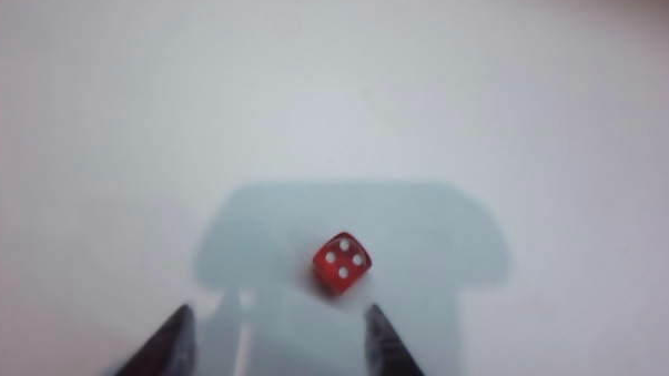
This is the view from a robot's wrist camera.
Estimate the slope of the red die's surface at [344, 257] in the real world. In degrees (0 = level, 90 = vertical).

9°

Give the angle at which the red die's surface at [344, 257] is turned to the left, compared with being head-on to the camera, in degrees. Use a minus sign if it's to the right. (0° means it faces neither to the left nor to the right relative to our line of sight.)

-6

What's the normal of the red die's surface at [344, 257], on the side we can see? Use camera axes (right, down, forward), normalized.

[0.09, -0.20, -0.98]

